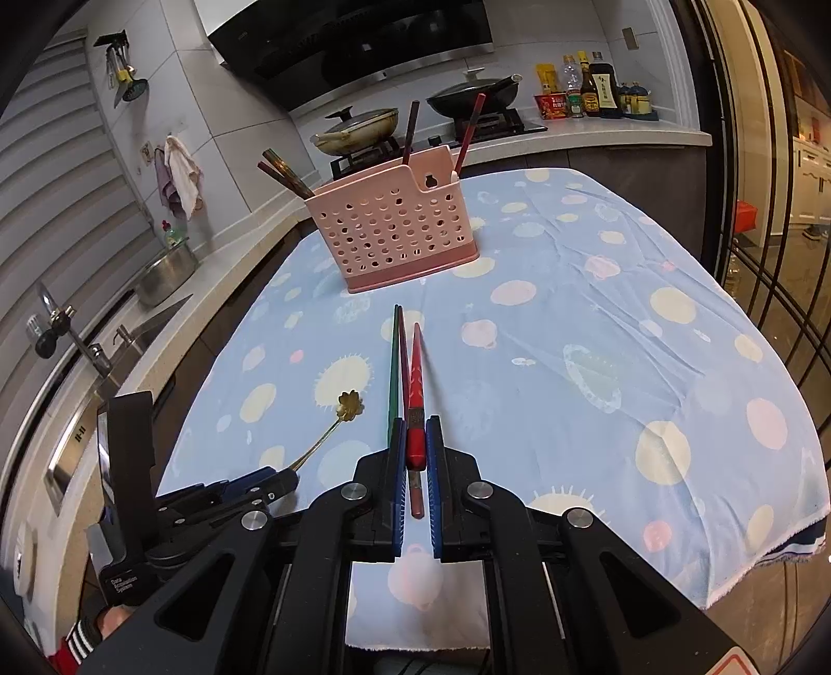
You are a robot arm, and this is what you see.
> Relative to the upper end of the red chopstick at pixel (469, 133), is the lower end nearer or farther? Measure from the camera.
Farther
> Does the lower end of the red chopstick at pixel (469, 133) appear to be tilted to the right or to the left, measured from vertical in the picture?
Left
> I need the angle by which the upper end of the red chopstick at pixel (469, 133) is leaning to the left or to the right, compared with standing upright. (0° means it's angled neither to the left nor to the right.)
Right by 32 deg
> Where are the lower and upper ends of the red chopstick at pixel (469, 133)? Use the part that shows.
(455, 173) and (483, 93)
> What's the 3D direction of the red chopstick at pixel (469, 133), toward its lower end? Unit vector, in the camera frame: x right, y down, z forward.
[-0.20, 0.54, 0.82]
